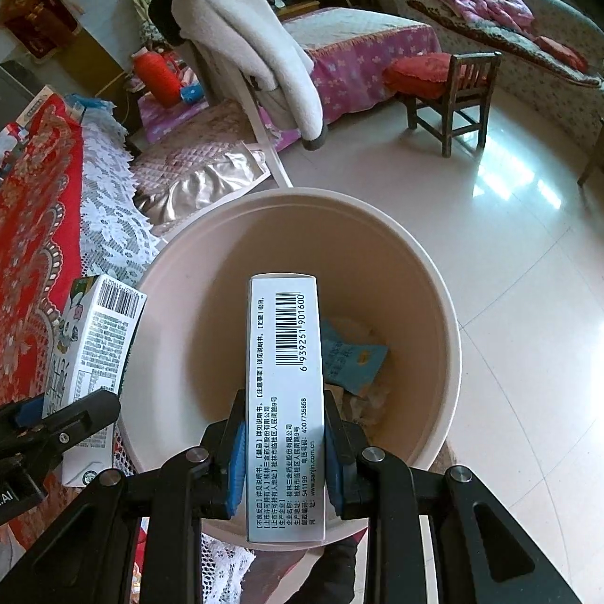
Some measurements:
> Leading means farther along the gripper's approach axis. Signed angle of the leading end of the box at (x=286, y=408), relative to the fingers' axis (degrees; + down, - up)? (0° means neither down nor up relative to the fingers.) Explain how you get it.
Ends: upper (x=281, y=273); lower (x=290, y=542)
Axis, lower to upper (right, down, forward): x=-0.06, y=-0.90, z=0.43
Fingers: x=-0.08, y=-0.17, z=0.98
Result: -54
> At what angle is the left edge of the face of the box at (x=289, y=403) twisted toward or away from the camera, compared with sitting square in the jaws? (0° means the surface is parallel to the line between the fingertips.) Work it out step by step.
Normal (right, down, forward): x=0.05, y=-0.44, z=-0.90
Line between the fingertips: x=1.00, y=0.01, z=0.09
Result: 2 deg away.
